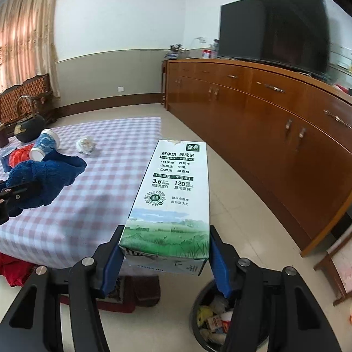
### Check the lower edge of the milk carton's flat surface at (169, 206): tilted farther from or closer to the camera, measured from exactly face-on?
closer

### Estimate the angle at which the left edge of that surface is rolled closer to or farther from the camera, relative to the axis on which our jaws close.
1° farther

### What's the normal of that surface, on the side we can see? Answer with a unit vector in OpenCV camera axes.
x=0.03, y=-0.72, z=-0.69

